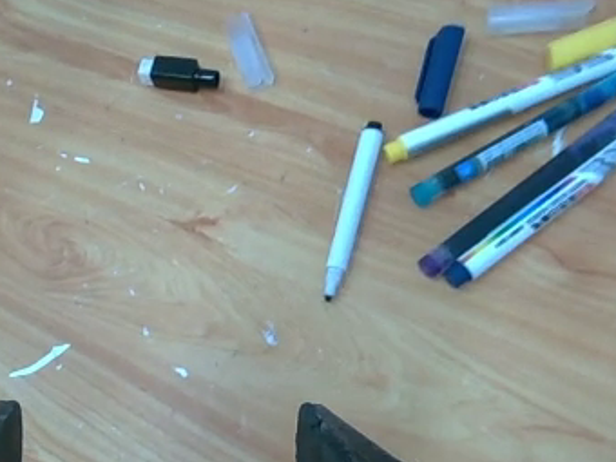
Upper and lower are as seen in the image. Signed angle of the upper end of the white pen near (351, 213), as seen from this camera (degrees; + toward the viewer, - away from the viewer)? -21
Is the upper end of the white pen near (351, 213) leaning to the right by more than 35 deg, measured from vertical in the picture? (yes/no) No
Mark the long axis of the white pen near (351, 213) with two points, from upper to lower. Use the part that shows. (375, 121) and (327, 300)
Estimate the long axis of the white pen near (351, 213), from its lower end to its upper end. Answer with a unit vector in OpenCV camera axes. x=0.24, y=-0.92, z=0.31
